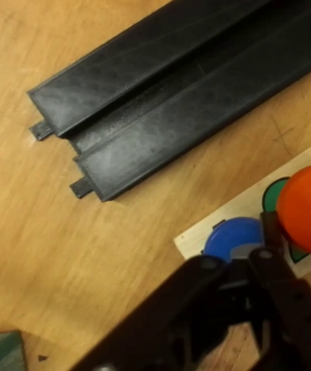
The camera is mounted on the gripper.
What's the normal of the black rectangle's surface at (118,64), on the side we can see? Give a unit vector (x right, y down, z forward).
(-0.19, 0.01, -0.98)
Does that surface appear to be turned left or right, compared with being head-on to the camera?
Left
